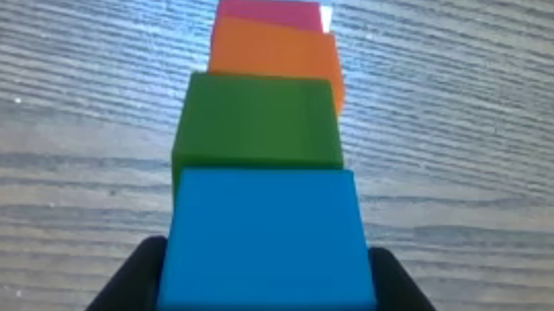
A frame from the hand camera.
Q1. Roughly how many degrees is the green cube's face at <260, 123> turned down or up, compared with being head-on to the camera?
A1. 53 degrees up

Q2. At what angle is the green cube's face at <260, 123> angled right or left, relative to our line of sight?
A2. 2 degrees right

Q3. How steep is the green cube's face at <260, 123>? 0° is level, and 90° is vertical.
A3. 83 degrees

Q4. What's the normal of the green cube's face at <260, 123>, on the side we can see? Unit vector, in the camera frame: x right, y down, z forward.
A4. [0.03, -0.77, -0.64]

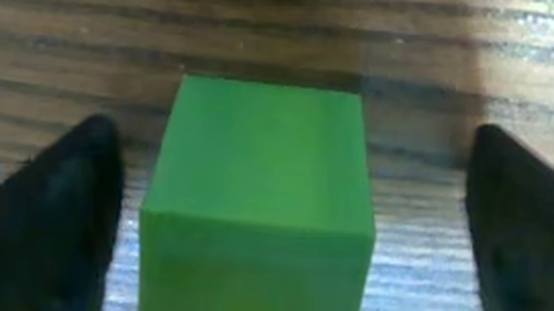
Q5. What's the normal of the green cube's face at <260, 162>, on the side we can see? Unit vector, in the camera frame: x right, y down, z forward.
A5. [0.12, -0.78, -0.62]

